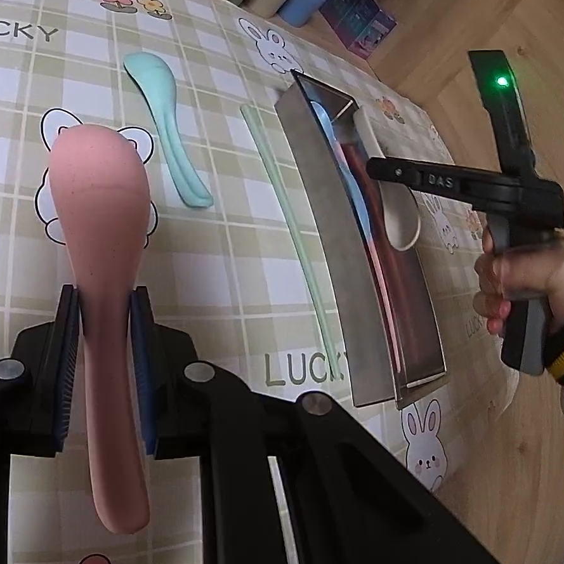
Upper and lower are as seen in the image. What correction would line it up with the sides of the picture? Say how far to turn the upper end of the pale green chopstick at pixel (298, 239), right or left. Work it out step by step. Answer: Ends: upper (244, 104); lower (335, 379)
Result: Turn it right by 18 degrees
